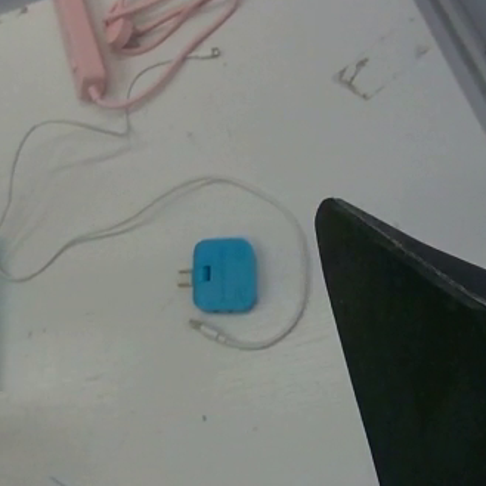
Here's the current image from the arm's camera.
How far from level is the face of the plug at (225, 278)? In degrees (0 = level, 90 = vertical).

1°

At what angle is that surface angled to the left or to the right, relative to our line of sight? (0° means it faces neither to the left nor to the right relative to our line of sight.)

11° left

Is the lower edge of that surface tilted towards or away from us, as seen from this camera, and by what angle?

14° towards

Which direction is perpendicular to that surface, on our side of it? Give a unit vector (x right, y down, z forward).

[-0.16, -0.30, -0.94]

